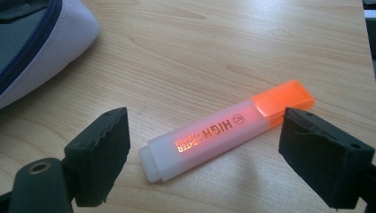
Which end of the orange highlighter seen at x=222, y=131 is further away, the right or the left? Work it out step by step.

Ends: right x=307, y=88; left x=144, y=169
Axis, left to right (right, down, forward): x=0.89, y=-0.39, z=0.22
Result: Right

